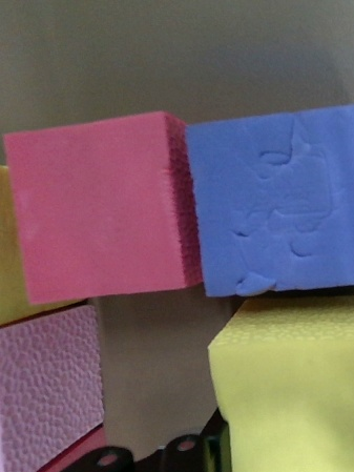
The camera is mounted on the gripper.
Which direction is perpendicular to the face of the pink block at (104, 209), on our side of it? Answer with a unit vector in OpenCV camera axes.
(-0.41, 0.02, -0.91)
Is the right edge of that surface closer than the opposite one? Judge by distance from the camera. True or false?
true
